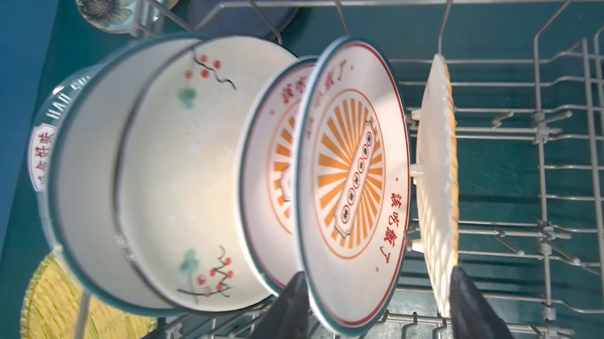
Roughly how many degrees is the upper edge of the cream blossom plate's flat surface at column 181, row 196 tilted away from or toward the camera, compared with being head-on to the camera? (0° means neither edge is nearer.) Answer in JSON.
{"direction": "toward", "degrees": 6}
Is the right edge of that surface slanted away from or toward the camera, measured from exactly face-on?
Away
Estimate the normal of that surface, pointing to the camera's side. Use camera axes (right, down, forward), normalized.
(0.65, 0.03, -0.76)
